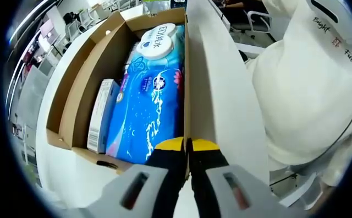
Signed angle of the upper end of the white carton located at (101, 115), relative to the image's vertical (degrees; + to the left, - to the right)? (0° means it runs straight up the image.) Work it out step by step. Ends: upper (111, 79); lower (96, 153)
Result: -12
